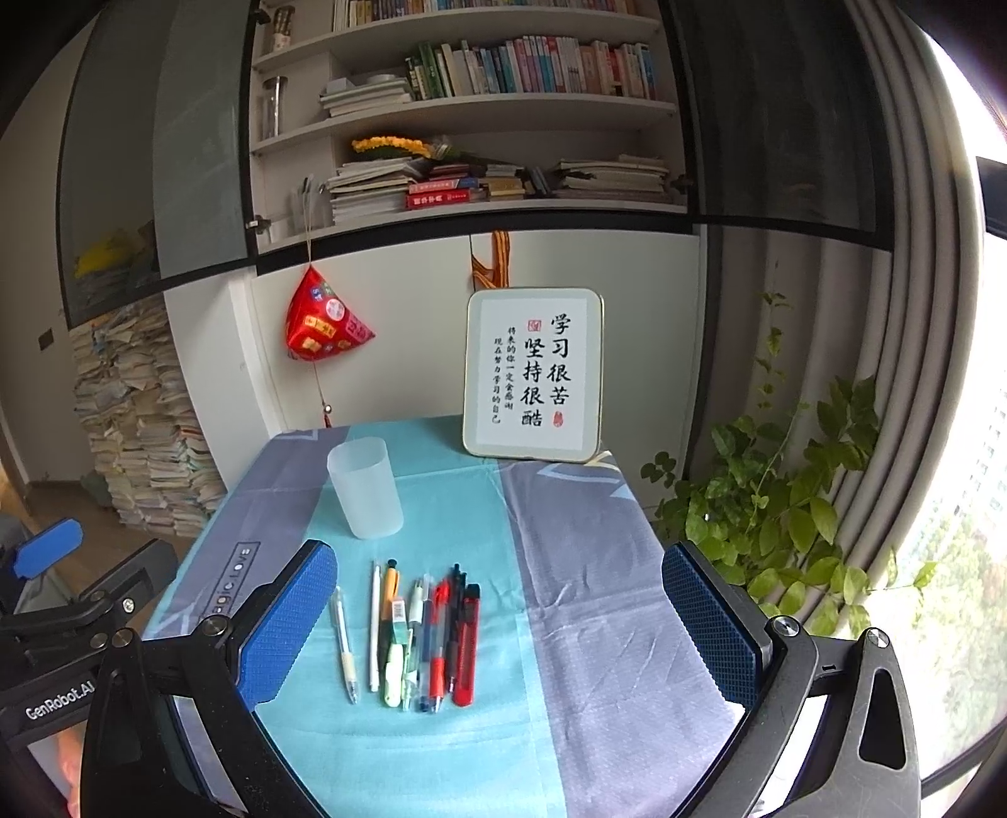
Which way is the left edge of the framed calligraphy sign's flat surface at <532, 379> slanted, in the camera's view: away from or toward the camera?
away
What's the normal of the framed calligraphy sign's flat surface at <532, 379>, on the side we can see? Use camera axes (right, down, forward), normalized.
x=-0.24, y=0.01, z=-0.97
